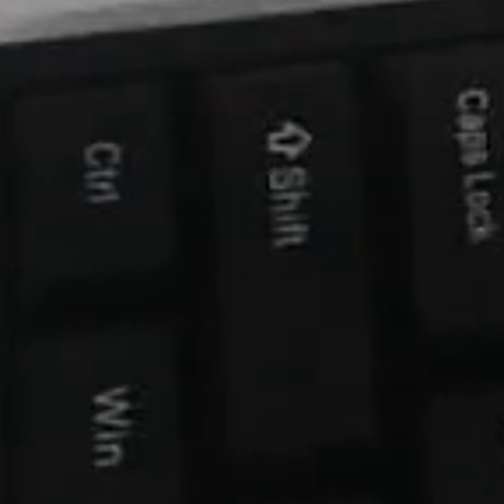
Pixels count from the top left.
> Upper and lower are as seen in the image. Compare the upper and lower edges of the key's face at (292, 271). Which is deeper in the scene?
the upper edge
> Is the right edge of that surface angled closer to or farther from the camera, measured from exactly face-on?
closer to the camera
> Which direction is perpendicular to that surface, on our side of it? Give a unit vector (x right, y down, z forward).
[-0.31, -0.18, -0.93]
